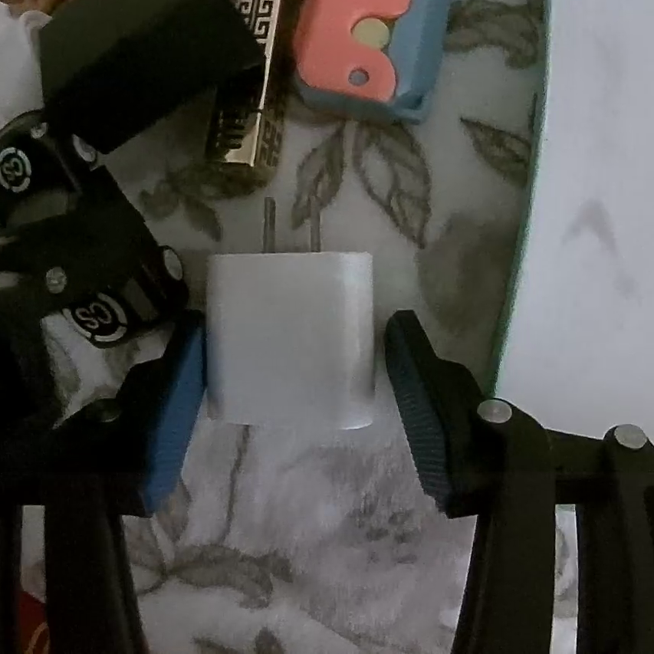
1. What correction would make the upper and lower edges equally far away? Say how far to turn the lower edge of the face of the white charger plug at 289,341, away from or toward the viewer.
turn it toward the viewer by 4°
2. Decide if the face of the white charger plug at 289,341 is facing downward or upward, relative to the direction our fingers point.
up
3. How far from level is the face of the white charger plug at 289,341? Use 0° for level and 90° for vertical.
5°
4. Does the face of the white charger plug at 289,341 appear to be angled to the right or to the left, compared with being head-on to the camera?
left
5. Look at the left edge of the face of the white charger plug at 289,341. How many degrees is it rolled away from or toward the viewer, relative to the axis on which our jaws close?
away by 8°
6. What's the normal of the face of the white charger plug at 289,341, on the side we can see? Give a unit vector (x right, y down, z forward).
[-0.08, 0.05, -1.00]
